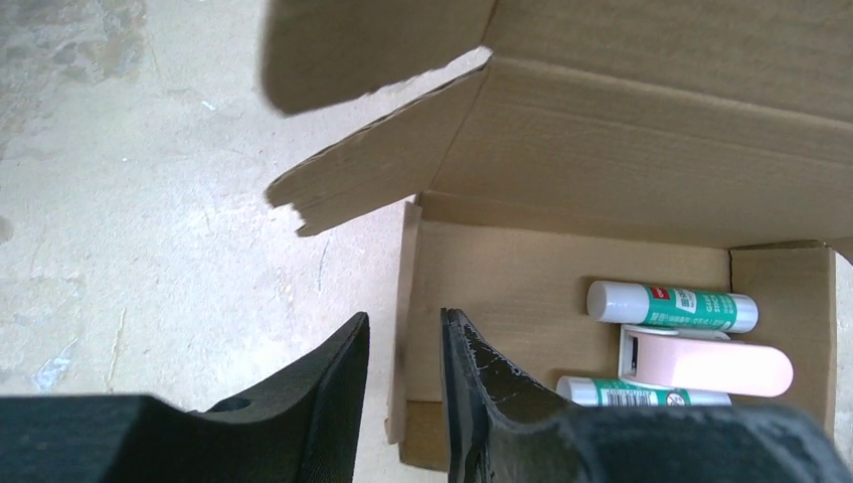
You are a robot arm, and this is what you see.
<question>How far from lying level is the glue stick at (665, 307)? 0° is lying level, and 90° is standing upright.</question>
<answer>4°</answer>
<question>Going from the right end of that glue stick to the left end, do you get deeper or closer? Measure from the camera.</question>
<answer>closer</answer>
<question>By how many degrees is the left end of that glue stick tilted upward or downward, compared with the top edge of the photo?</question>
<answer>6° upward</answer>
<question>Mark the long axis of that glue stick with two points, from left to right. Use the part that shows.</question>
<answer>(586, 298) and (757, 317)</answer>
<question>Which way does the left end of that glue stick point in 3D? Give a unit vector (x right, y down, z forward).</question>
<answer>x=-0.99, y=-0.12, z=-0.07</answer>
